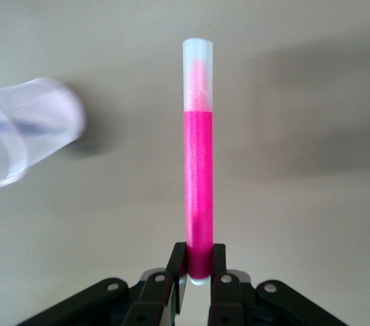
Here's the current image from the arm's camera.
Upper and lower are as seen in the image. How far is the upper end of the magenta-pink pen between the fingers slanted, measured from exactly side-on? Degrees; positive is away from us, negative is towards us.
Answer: -4
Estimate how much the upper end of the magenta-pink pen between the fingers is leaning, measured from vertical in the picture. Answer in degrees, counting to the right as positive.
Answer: -1
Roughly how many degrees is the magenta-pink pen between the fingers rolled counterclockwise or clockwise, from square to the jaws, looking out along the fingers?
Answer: 0 deg.
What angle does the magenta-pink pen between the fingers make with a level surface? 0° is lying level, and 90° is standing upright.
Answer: 24 deg.
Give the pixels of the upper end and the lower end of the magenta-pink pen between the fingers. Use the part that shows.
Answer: x=197, y=38 and x=200, y=284
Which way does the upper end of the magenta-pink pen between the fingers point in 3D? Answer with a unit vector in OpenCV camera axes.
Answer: x=-0.02, y=-1.00, z=-0.06
